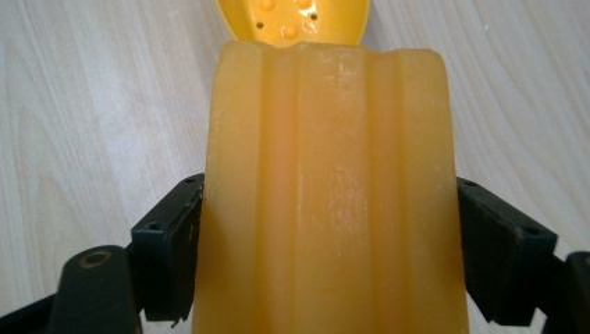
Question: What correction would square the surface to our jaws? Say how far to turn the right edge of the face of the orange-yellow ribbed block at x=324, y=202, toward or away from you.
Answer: 0°

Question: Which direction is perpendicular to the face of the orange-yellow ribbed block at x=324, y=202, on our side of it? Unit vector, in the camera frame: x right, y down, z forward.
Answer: (0.01, -0.17, -0.99)

